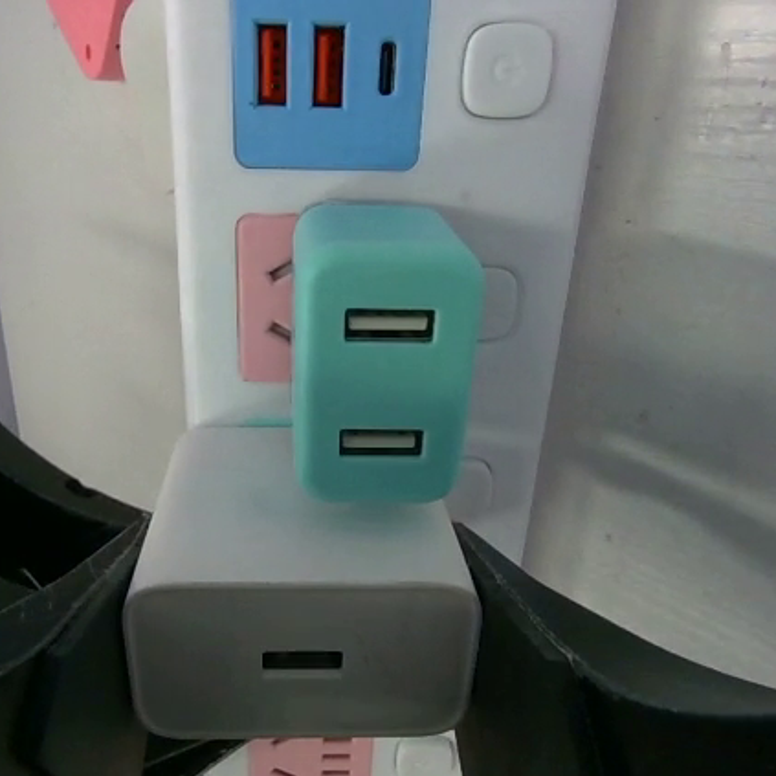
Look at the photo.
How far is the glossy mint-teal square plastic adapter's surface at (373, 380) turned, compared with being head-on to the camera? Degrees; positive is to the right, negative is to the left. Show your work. Normal (right, down, forward): (0.12, 0.29, -0.95)
Result: 6
